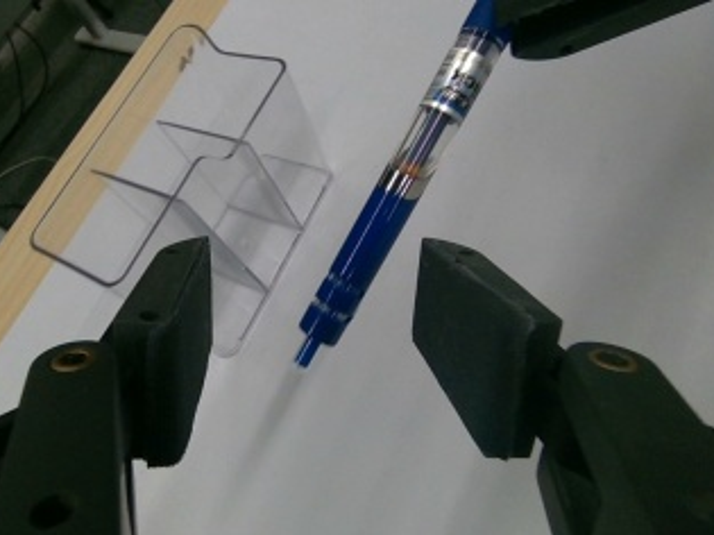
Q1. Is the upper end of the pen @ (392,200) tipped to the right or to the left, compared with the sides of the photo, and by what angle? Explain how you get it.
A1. Ends: upper (500,4); lower (301,366)
Result: to the right by 29°

